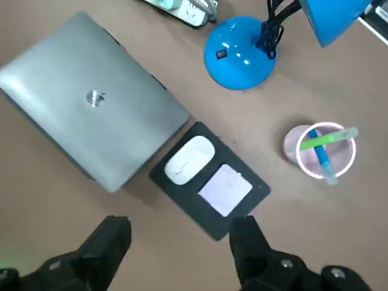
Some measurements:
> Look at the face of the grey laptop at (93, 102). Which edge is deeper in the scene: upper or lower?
Upper.
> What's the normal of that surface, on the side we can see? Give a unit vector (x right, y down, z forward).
x=0.12, y=-0.15, z=-0.98
